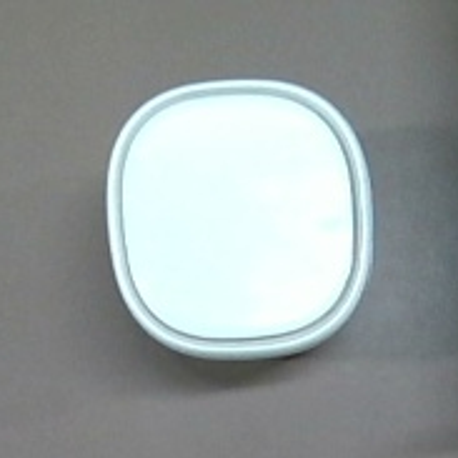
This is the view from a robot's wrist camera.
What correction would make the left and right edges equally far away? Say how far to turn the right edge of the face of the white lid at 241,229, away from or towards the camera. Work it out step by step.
Normal (right, down, forward): [-0.06, -0.18, -0.98]
Result: Turn it away from the camera by 3°.

